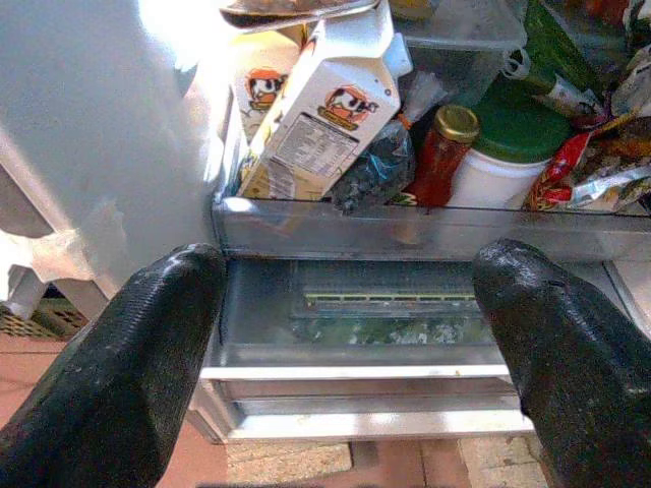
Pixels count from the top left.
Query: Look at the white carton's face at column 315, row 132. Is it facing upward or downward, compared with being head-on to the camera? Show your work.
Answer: Normal (right, down, forward): [-0.09, 0.80, -0.59]
Result: down
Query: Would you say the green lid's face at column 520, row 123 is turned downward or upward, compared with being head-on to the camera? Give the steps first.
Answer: Normal (right, down, forward): [0.06, -0.43, -0.90]
Result: up
